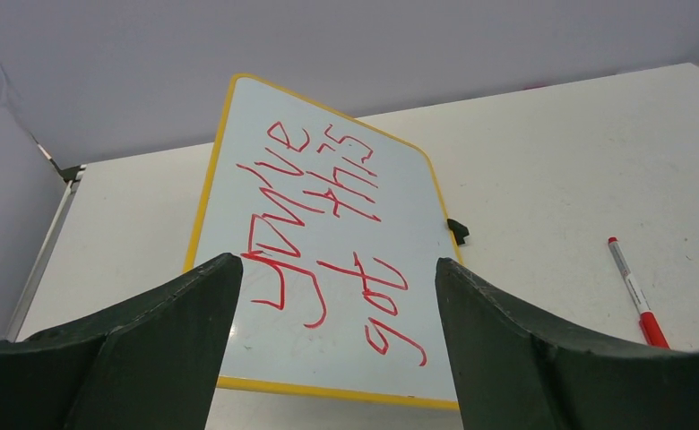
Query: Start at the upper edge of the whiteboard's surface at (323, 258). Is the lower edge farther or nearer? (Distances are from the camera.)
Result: Nearer.
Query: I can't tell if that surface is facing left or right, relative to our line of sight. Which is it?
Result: Right.
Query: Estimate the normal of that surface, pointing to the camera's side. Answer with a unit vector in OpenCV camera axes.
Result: (0.49, -0.61, -0.63)
